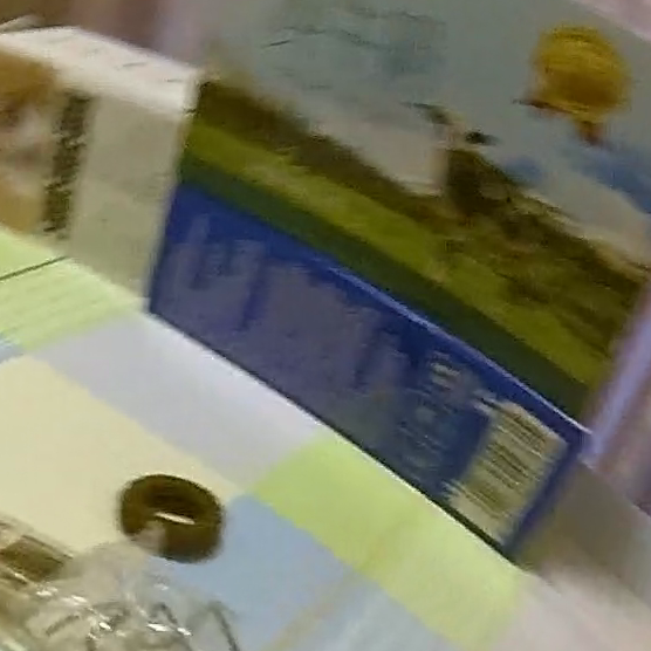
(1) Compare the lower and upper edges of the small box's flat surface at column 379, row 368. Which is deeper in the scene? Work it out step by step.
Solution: Normal (right, down, forward): [-0.39, 0.20, -0.90]
Result: Lower.
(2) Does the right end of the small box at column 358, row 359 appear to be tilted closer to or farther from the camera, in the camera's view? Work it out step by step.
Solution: Ends: right column 549, row 504; left column 153, row 234
Axis, left to right (right, down, forward): [0.83, 0.50, -0.25]
Result: Closer.
